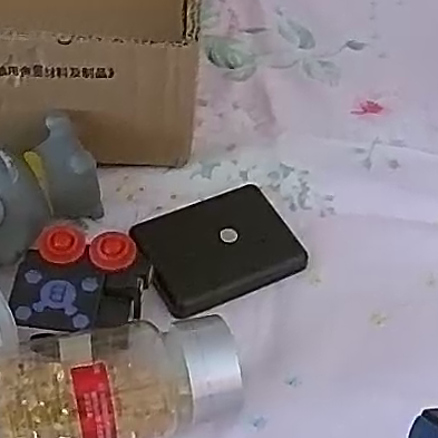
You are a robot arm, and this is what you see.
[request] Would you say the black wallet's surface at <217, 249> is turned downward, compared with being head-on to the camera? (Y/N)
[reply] N
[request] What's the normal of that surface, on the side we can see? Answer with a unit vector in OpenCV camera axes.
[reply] (0.08, -0.66, -0.75)
